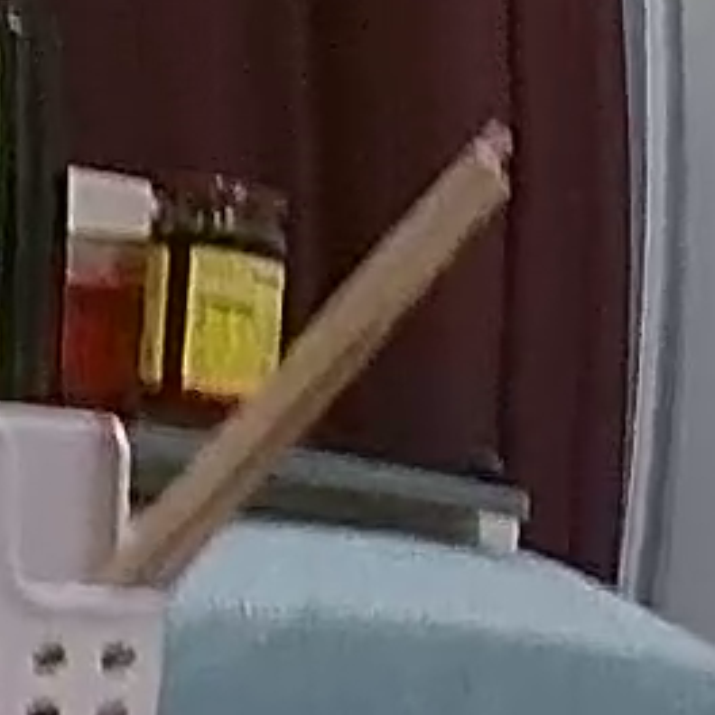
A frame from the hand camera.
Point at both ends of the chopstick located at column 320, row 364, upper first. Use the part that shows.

column 519, row 138 and column 118, row 595

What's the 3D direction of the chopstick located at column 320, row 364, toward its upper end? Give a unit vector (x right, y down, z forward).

x=0.66, y=-0.75, z=-0.03

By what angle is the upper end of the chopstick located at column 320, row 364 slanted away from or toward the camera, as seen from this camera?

3 degrees toward

